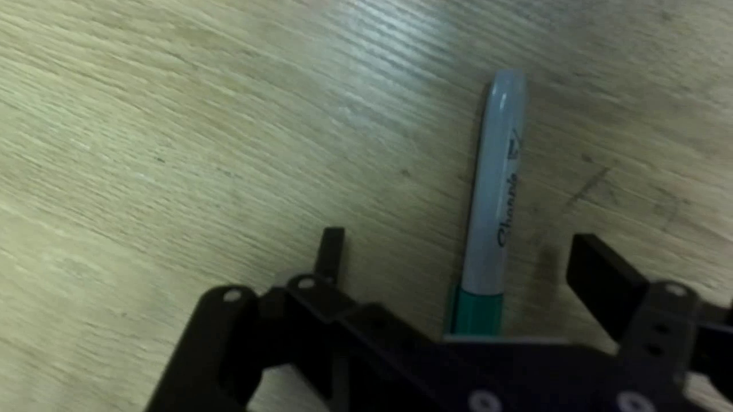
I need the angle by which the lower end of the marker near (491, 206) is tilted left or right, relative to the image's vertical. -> left by 8 deg
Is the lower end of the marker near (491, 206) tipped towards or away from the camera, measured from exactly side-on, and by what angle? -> away by 3 deg
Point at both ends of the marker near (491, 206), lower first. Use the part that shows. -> (473, 339) and (510, 69)
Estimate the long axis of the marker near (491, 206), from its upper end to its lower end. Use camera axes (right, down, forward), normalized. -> (-0.11, 0.99, 0.08)
